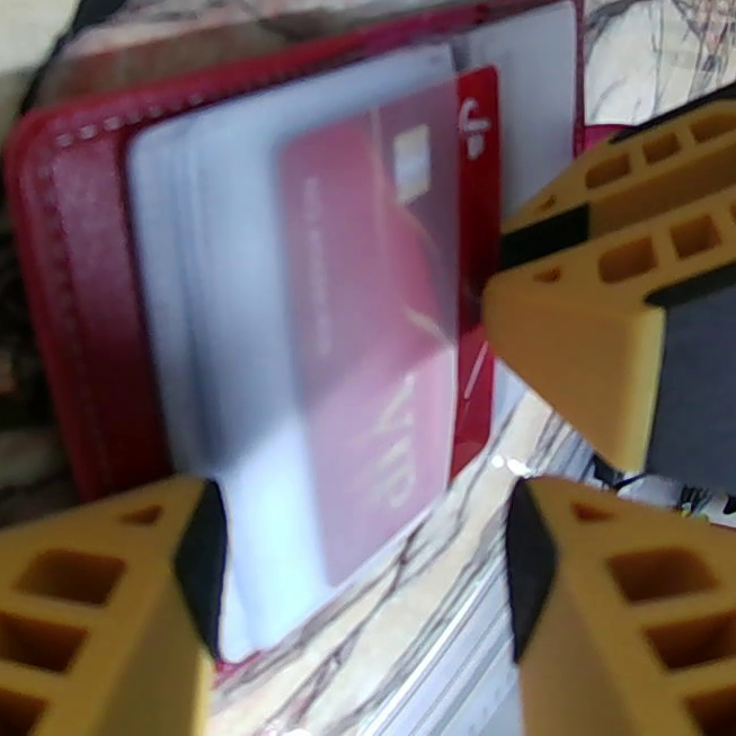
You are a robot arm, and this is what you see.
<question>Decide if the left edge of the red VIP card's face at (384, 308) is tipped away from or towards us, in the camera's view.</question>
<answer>Towards</answer>
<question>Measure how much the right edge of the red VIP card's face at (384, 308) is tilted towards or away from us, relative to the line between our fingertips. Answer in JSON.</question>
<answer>{"direction": "away", "degrees": 50}</answer>
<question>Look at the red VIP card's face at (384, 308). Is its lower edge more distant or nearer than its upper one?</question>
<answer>More distant</answer>
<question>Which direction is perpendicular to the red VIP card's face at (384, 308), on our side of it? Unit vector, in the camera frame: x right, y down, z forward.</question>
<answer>(0.80, 0.31, -0.52)</answer>
